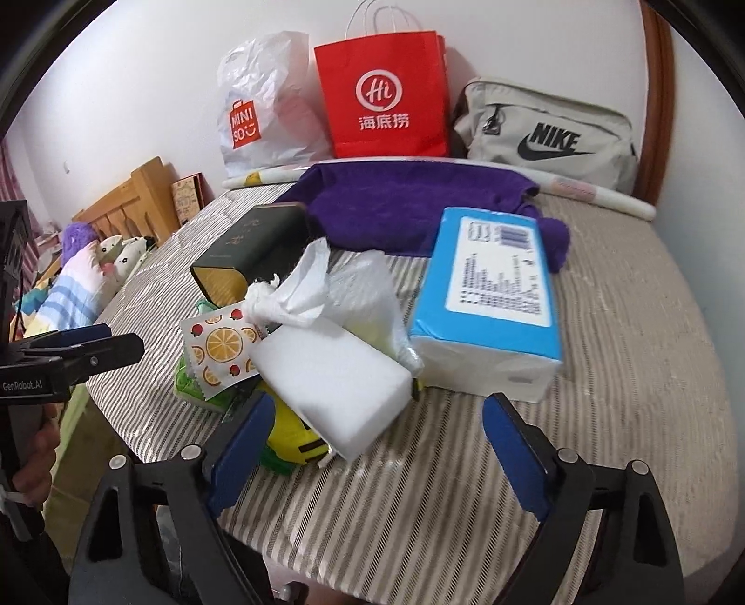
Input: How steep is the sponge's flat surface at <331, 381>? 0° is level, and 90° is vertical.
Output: 4°.
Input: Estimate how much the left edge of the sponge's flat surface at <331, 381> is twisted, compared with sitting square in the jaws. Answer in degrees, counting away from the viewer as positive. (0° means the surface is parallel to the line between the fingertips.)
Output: 8
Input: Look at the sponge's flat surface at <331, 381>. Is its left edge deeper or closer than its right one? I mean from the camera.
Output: Deeper.
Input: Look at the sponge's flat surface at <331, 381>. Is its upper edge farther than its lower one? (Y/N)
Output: Y
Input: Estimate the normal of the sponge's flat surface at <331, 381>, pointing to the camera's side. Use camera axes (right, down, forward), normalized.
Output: x=-0.15, y=-0.65, z=-0.75
